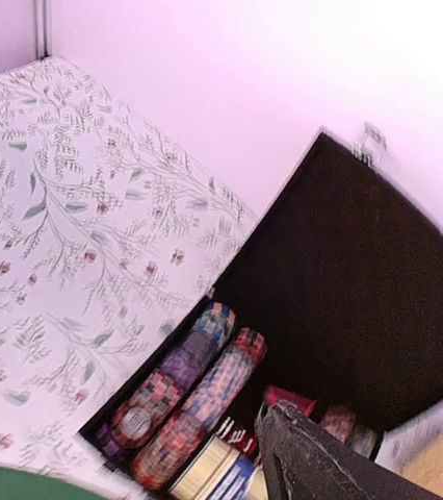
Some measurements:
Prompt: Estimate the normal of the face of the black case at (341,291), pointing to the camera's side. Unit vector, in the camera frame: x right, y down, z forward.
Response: [-0.36, 0.36, -0.86]

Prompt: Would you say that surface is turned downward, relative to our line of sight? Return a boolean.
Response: True

